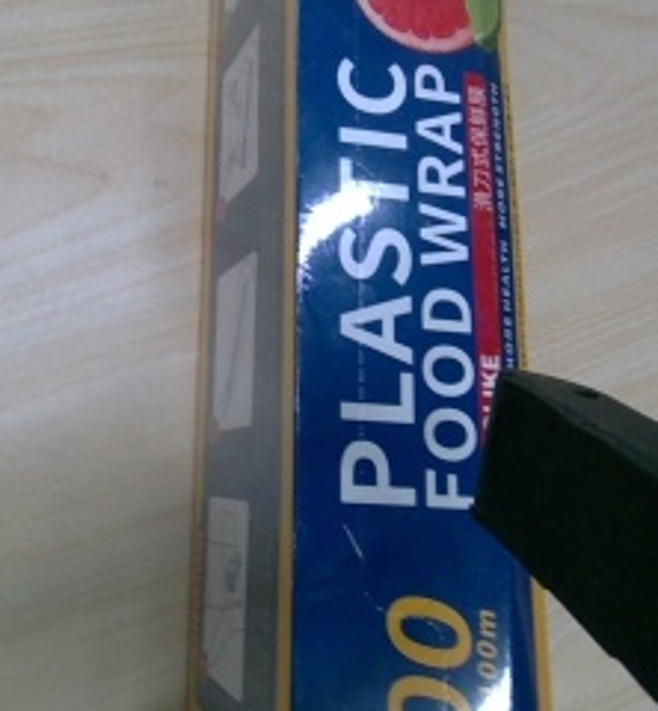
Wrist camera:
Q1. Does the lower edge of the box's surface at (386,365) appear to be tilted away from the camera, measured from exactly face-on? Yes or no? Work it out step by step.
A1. Normal (right, down, forward): [0.41, -0.18, -0.89]
Result: No.

